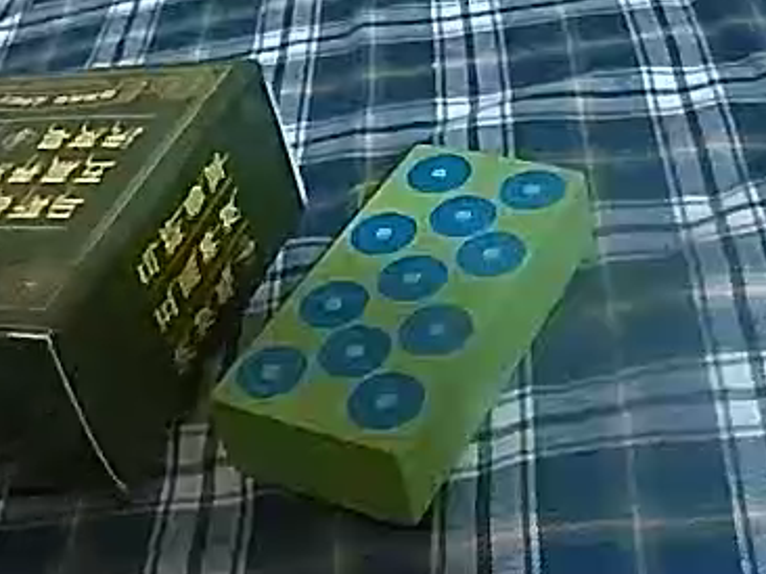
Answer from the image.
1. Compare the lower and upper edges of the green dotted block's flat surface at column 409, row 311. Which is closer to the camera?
lower
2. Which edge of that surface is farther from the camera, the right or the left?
left
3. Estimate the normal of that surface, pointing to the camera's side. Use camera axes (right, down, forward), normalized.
x=-0.17, y=-0.75, z=-0.63
